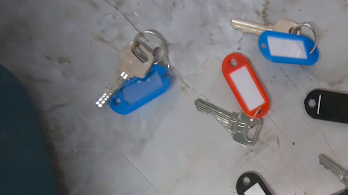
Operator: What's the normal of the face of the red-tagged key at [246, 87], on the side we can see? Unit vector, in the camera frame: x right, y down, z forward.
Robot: (-0.37, -0.25, -0.89)
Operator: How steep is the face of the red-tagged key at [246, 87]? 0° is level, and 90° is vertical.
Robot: 2°
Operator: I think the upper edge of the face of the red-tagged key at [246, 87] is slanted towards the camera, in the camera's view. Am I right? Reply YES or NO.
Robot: NO
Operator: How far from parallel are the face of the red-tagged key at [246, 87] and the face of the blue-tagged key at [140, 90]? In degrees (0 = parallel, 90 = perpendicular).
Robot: 8°
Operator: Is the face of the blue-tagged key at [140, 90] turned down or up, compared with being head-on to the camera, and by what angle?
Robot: 23° up
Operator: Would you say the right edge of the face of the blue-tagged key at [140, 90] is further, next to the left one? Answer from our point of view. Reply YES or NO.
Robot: NO
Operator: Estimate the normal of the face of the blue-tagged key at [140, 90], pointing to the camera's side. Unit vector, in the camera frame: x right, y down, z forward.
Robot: (-0.46, -0.33, -0.82)
